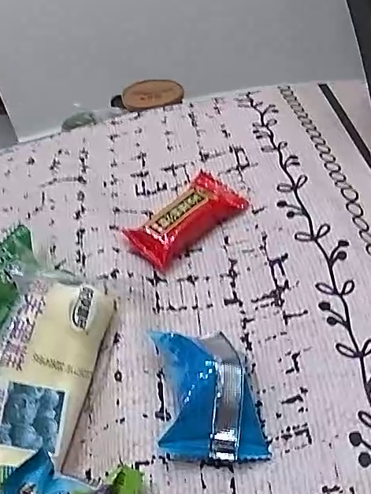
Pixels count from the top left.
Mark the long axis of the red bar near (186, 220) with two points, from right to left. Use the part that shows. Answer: (235, 180) and (137, 260)
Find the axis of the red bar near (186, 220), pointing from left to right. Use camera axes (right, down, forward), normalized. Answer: [0.65, -0.56, 0.52]
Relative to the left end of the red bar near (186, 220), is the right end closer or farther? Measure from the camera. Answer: Farther.
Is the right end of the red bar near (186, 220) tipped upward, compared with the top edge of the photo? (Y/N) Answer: Y
